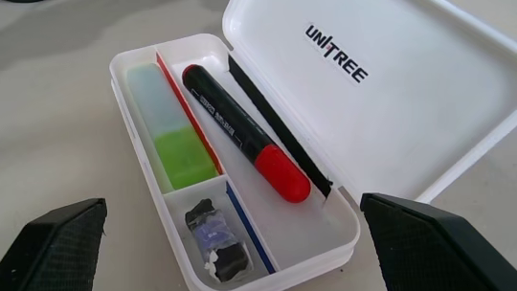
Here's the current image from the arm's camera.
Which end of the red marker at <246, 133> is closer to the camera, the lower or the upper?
lower
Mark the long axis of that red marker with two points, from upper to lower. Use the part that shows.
<186, 68> and <305, 199>
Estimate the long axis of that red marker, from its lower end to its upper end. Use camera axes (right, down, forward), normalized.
(-0.58, -0.64, 0.51)
